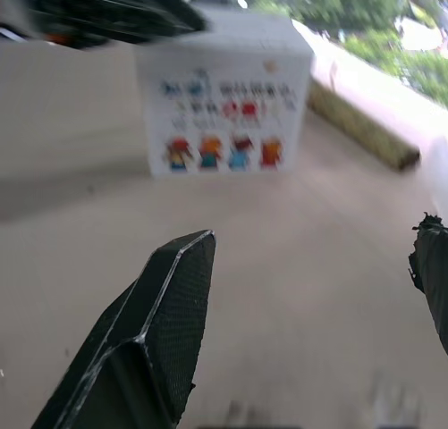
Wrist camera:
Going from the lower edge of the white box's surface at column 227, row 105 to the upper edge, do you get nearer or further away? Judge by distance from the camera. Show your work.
Normal (right, down, forward): (0.07, 0.61, -0.79)
Result: nearer

